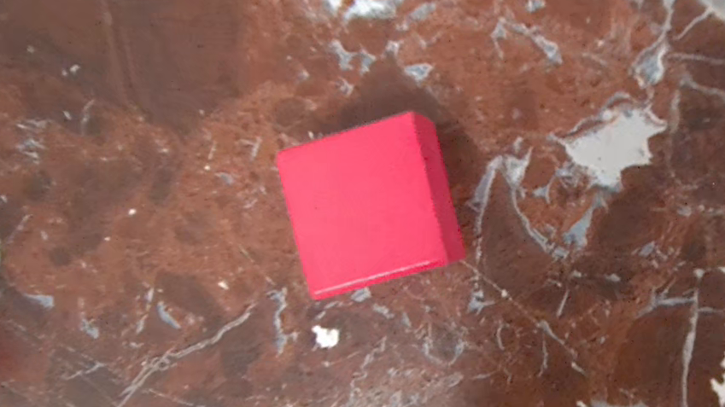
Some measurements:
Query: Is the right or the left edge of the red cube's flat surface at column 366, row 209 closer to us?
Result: The right edge.
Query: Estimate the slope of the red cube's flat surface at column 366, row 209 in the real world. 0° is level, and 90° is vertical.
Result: 0 degrees.
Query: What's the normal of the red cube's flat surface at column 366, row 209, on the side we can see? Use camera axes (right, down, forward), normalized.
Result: (-0.41, -0.01, -0.91)
